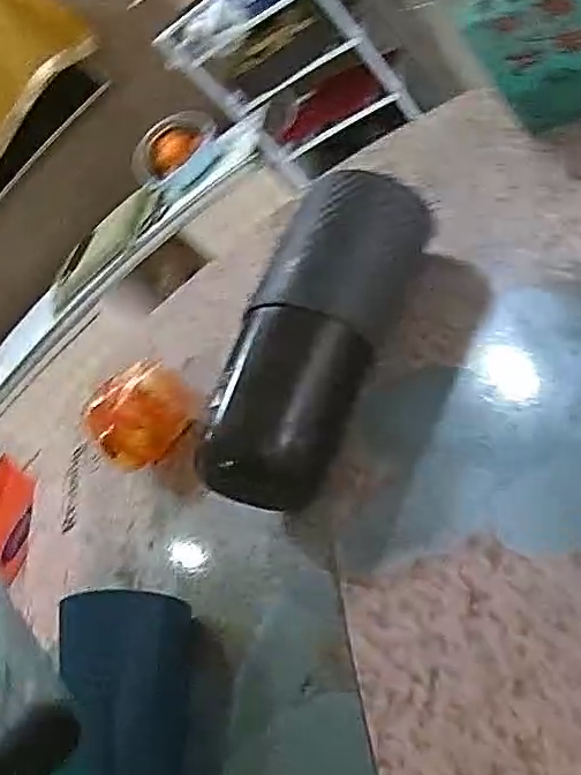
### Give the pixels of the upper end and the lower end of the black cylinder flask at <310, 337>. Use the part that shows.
<381, 173> and <255, 508>

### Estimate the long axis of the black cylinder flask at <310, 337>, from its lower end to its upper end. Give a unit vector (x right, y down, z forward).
[0.28, -0.90, 0.33]

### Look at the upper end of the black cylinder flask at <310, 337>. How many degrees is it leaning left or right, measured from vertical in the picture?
right by 21°

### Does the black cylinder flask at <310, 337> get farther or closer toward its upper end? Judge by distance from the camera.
farther

